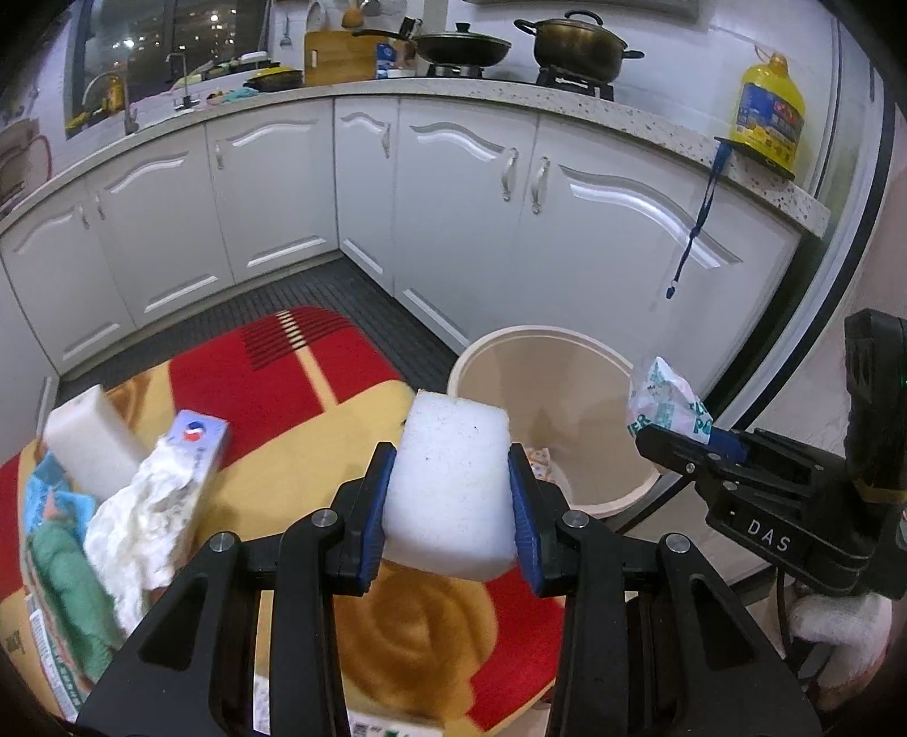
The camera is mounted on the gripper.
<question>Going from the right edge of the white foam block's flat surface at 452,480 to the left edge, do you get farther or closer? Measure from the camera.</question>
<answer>closer</answer>
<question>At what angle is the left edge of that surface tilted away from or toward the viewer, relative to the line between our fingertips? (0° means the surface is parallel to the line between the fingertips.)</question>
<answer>toward the viewer by 11°</answer>
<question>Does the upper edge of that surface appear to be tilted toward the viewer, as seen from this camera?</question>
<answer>no</answer>
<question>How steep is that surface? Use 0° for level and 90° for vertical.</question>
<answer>7°</answer>
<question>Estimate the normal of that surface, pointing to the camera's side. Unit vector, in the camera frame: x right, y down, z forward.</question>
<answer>[0.22, -0.70, -0.68]</answer>
